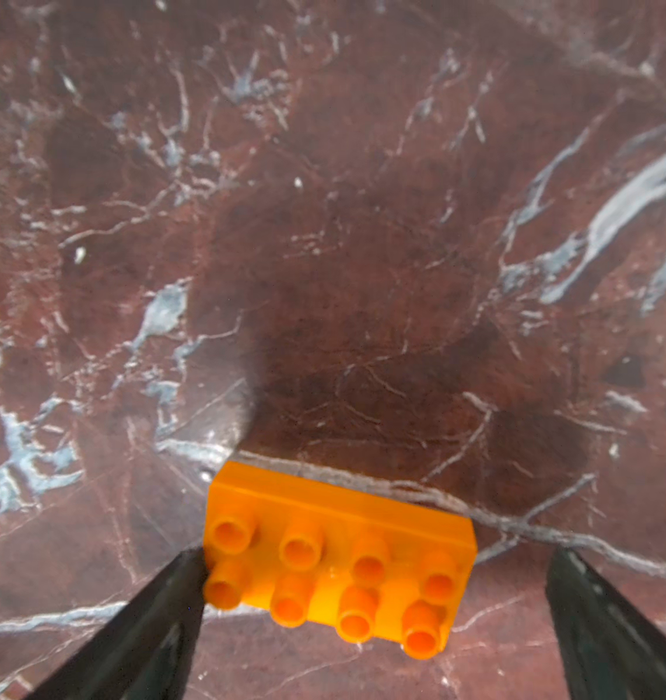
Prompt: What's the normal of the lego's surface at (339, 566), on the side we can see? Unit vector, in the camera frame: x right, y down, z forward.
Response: [-0.14, 0.21, -0.97]

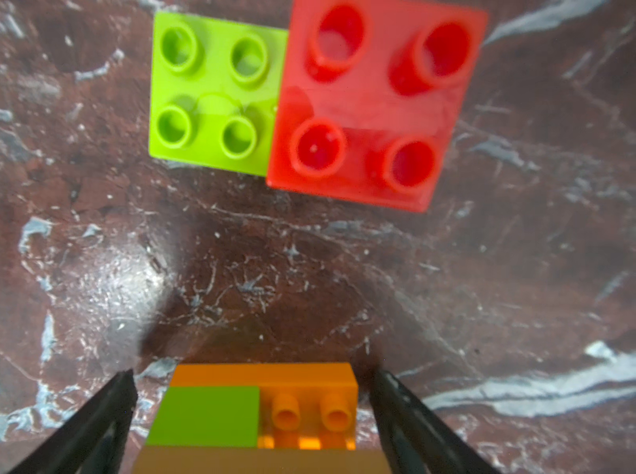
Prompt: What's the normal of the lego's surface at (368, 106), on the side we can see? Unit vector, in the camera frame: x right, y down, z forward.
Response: [0.12, 0.31, -0.94]

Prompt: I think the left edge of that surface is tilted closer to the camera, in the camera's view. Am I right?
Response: Yes

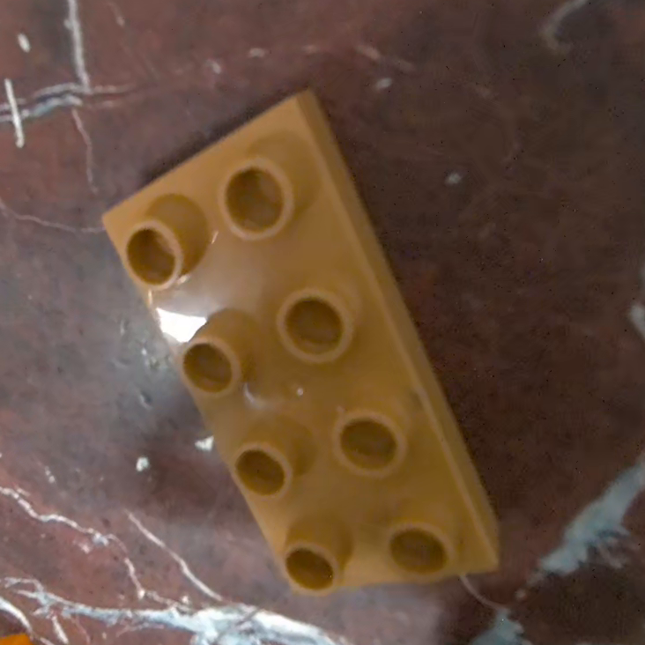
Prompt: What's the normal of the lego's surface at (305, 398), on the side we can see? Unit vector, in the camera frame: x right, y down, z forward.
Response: [-0.20, 0.35, -0.91]

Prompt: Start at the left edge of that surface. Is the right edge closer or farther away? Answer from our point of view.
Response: Closer

